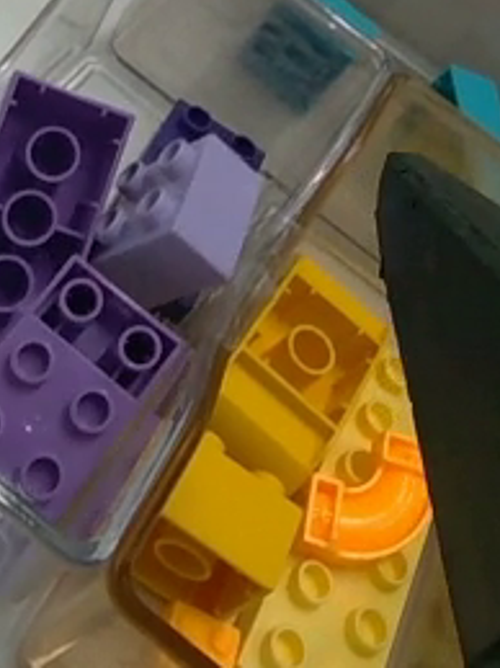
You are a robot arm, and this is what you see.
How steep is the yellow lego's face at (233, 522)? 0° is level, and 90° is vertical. 2°
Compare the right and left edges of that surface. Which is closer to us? Left
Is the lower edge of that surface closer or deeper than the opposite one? Closer
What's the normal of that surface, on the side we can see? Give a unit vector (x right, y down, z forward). [0.44, -0.44, -0.78]
